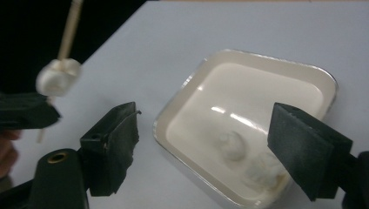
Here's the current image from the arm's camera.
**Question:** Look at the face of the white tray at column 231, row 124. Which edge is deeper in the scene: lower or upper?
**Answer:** Upper.

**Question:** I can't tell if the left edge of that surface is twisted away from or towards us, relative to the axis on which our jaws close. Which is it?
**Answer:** Away.

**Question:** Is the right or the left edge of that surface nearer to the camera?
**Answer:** Right.

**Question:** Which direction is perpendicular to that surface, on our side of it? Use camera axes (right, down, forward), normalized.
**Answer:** (-0.40, -0.55, -0.73)

